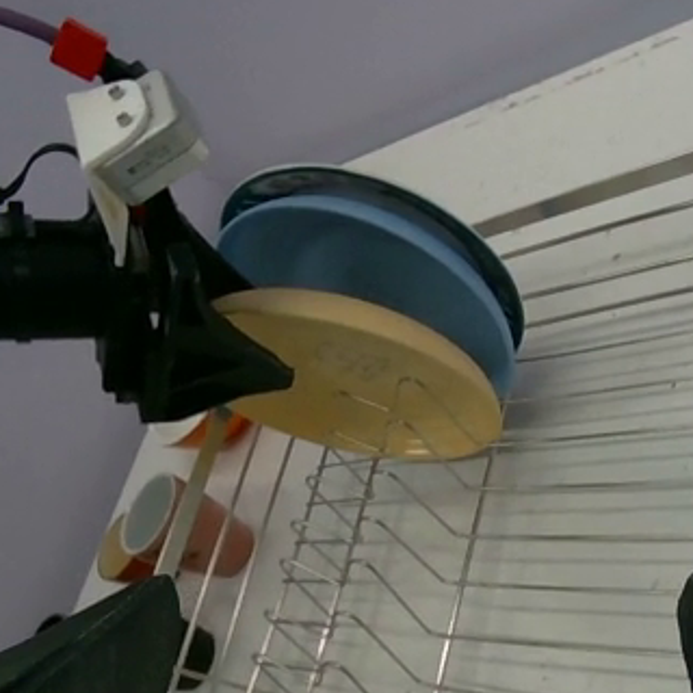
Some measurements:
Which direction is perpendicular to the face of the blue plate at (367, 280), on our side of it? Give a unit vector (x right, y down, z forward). [-0.43, 0.64, -0.64]
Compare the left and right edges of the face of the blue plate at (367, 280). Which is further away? Left.
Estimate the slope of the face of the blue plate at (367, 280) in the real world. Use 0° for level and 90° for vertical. 71°.
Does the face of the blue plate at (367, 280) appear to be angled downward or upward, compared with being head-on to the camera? Down.
